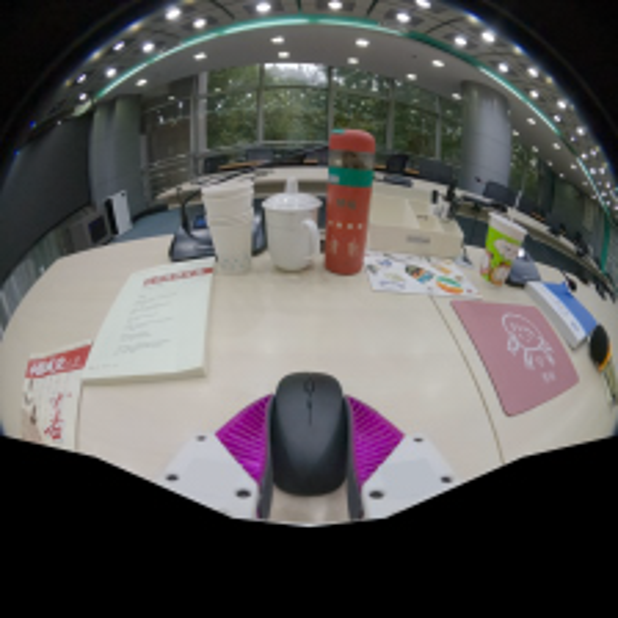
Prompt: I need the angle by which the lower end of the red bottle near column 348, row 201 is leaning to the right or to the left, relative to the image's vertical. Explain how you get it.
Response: Ends: lower column 342, row 274; upper column 353, row 130
Result: to the left by 4°

